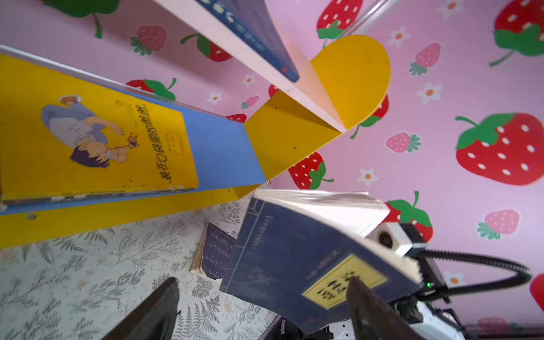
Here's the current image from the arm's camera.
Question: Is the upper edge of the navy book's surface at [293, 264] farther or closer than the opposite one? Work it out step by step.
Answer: Normal (right, down, forward): [-0.23, 0.57, -0.79]
Result: Closer.

